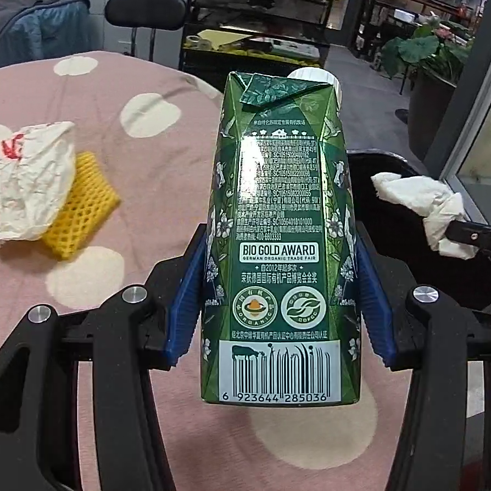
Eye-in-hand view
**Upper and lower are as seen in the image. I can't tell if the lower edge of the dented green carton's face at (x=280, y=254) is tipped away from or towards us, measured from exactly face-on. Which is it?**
towards us

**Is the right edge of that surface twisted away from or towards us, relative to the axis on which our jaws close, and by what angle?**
towards us by 1 degree

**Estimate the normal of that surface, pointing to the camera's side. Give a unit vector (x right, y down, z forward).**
(-0.10, -0.25, -0.96)

